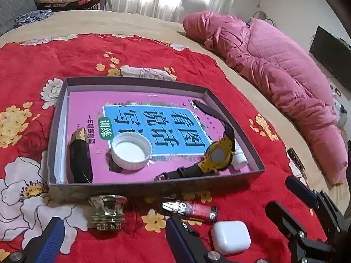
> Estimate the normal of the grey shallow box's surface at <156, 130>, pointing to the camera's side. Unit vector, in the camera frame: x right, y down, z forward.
(0.34, -0.72, -0.61)
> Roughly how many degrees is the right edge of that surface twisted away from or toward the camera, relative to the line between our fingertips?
5 degrees away.
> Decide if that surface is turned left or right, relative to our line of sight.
Right.
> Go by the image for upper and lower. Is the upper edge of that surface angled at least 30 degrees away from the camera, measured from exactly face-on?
Yep.
